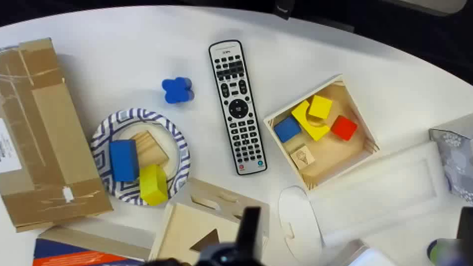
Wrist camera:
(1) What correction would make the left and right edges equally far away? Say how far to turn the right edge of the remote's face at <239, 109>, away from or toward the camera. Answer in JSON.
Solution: {"turn": "away", "degrees": 5}
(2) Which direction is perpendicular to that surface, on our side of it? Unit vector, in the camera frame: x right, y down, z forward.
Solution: (-0.09, 0.13, -0.99)
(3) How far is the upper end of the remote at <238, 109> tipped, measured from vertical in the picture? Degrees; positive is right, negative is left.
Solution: -12
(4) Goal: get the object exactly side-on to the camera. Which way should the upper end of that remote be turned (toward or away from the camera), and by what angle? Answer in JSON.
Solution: {"turn": "away", "degrees": 3}
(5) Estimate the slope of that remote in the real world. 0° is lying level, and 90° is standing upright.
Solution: 1 degree
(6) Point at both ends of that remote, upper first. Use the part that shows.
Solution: <224, 40> and <252, 173>
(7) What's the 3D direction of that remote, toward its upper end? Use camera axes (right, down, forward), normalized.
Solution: (-0.20, -0.97, -0.11)
